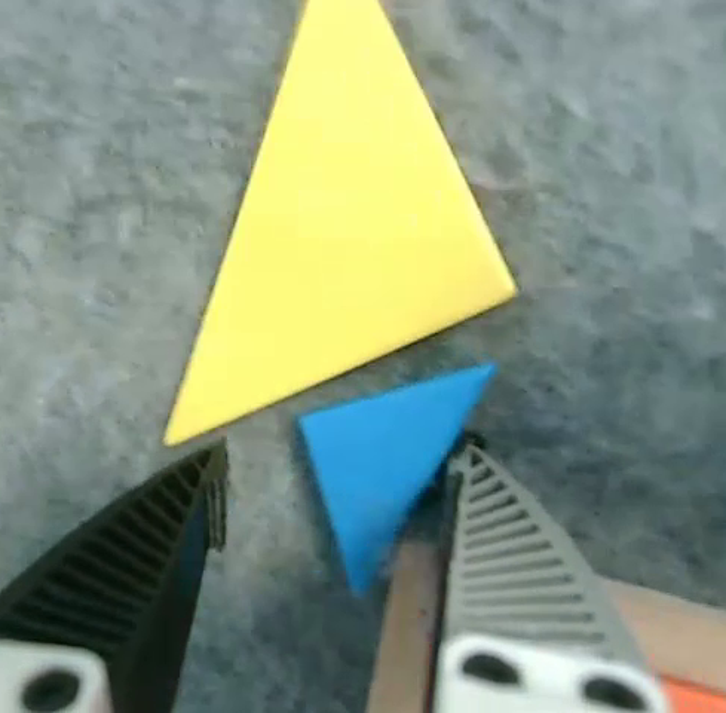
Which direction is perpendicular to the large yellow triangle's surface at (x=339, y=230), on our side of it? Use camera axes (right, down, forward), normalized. (-0.18, 0.07, -0.98)
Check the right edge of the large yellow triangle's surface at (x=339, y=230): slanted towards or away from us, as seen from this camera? Towards us
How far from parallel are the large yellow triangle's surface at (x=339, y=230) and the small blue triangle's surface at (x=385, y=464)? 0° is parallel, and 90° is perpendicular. 1 deg
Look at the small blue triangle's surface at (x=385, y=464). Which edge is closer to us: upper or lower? The upper edge
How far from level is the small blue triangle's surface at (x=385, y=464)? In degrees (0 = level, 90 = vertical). 1 deg
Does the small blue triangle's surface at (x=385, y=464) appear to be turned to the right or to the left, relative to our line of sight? To the left
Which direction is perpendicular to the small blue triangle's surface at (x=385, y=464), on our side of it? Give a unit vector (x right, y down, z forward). (-0.17, 0.08, -0.98)
